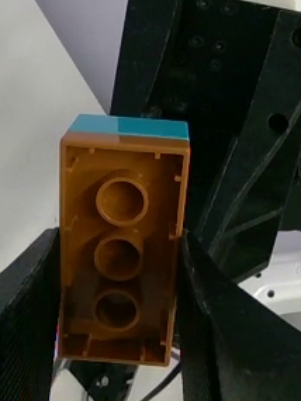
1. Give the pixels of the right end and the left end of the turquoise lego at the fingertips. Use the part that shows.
column 188, row 130 and column 70, row 122
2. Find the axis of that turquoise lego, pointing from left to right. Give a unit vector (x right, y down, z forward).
[1.00, 0.08, -0.03]
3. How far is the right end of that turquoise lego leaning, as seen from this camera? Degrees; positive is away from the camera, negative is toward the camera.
-5
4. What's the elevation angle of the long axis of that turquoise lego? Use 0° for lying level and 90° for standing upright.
57°
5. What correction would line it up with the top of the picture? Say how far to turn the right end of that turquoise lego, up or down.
turn it 4° up
